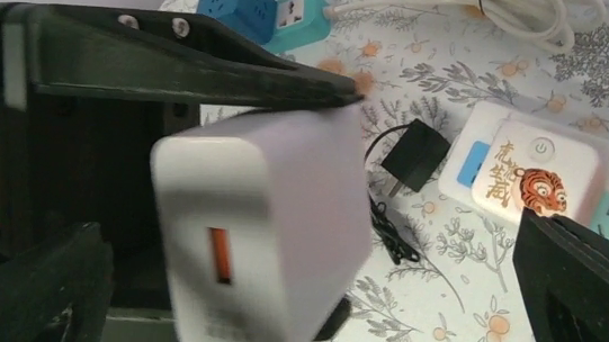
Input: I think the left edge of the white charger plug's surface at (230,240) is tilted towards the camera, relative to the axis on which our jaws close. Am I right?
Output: no
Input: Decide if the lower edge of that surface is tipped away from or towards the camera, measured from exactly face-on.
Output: away
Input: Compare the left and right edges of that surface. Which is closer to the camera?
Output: right
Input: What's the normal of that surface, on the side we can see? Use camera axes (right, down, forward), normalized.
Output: (-0.43, 0.36, -0.83)
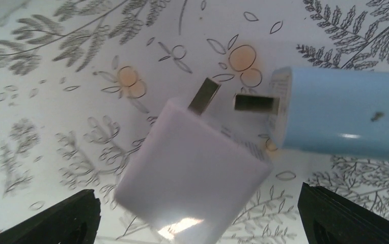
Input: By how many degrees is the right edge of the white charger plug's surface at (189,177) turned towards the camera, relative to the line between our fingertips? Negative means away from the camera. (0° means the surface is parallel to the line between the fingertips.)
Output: 7
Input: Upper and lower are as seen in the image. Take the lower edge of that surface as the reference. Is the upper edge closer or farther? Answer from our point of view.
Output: closer
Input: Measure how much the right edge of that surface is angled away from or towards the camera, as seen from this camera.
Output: 12 degrees towards
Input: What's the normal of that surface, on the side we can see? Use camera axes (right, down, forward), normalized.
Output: (-0.17, 0.19, -0.97)
